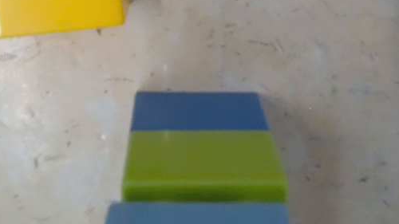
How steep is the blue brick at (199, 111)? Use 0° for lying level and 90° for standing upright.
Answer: 0 deg
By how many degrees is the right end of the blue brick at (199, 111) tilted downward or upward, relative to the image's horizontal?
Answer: up by 1 deg
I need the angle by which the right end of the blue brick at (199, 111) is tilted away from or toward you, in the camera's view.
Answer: away by 2 deg
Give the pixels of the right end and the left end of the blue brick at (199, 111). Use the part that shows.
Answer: (267, 111) and (131, 112)
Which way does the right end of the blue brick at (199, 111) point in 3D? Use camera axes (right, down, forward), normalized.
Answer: x=1.00, y=-0.01, z=0.03
